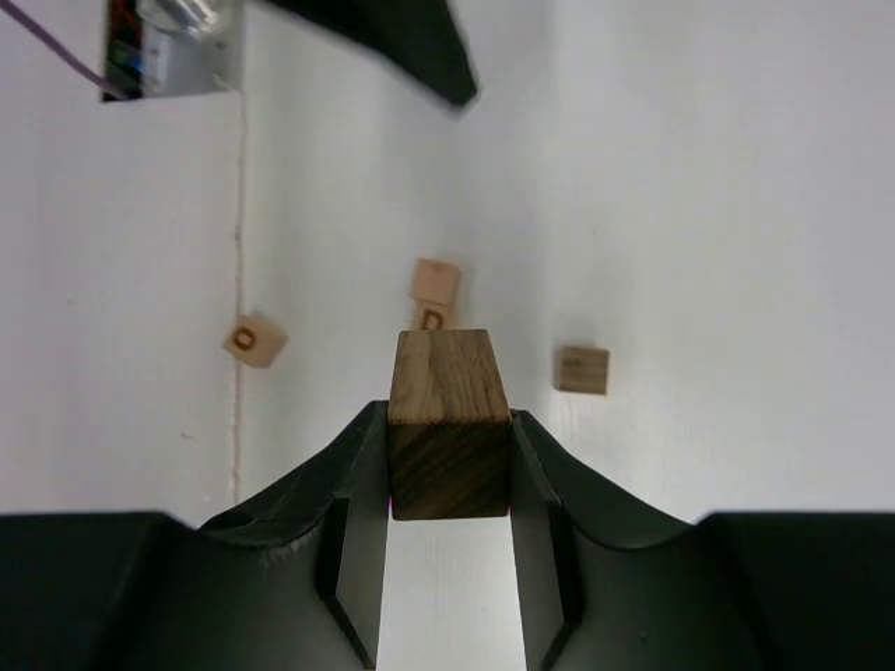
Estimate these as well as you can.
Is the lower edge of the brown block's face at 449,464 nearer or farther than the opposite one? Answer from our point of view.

Farther

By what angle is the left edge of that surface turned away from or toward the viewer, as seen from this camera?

Toward by 2°

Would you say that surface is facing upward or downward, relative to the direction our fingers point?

Up

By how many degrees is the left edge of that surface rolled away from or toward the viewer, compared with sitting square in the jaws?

Toward by 2°

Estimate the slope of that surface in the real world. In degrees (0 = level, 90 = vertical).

26°

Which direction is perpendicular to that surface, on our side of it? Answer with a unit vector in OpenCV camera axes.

[0.03, 0.33, -0.94]

